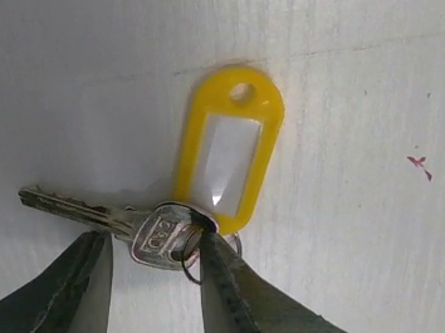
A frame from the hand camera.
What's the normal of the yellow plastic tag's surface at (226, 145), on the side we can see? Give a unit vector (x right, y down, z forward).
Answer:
[0.14, 0.54, -0.83]
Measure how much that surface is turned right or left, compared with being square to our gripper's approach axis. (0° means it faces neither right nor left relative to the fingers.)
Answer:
right by 3°
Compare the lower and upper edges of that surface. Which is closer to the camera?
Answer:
upper
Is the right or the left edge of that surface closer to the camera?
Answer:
left
